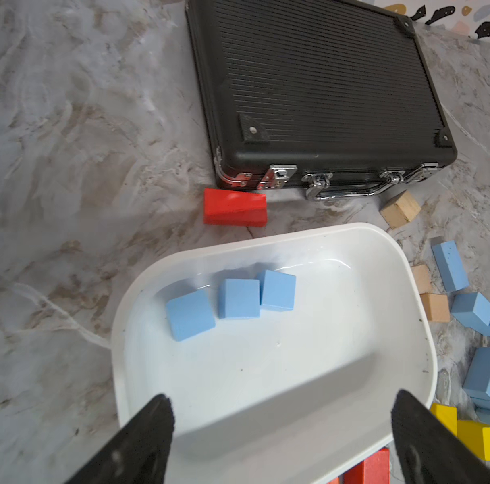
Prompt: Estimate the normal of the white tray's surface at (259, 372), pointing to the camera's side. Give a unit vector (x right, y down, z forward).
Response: (0.25, -0.26, -0.93)

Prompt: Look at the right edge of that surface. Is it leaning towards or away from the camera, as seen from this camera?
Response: Away.

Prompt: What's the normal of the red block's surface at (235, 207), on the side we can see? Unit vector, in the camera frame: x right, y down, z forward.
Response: (0.25, -0.20, -0.95)

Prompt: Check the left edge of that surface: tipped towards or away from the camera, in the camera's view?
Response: Towards.

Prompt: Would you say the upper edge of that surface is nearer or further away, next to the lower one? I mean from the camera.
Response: Further away.

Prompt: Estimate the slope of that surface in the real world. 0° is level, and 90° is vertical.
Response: 4°.

